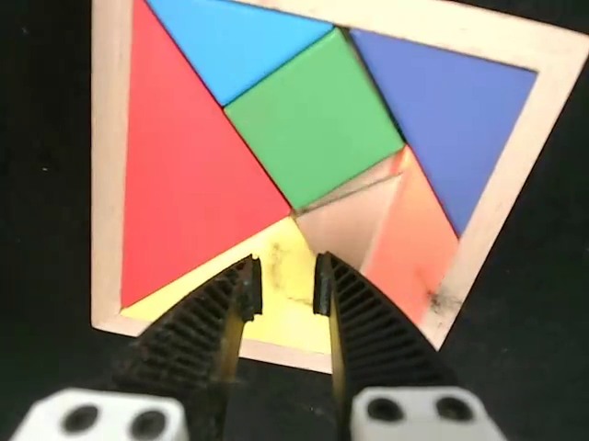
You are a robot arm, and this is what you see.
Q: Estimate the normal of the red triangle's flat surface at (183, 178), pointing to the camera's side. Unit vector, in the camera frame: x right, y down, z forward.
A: [0.00, 0.41, -0.91]
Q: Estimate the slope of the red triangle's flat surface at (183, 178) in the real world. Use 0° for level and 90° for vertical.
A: 1 deg
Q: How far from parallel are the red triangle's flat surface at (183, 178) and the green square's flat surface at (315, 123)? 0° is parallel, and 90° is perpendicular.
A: 1 deg
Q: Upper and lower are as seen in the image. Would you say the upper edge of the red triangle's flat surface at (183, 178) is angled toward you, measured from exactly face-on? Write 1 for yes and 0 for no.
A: 1
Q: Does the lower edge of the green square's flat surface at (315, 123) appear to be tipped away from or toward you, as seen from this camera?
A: Away
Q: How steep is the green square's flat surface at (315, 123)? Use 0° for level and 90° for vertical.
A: 1 deg
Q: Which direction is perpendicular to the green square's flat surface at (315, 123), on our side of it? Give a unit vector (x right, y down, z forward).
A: [0.00, 0.41, -0.91]
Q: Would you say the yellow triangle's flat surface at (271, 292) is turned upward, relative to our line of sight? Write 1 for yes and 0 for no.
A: 0
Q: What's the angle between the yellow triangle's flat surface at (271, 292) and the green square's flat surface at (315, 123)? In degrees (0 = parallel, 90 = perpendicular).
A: 3 deg
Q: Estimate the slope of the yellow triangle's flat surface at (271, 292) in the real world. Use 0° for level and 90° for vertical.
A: 1 deg
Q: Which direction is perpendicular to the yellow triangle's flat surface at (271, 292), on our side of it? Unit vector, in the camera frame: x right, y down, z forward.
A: [0.03, 0.43, -0.90]
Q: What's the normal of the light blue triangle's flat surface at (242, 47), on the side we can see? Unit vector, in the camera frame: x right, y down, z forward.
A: [0.01, 0.40, -0.92]
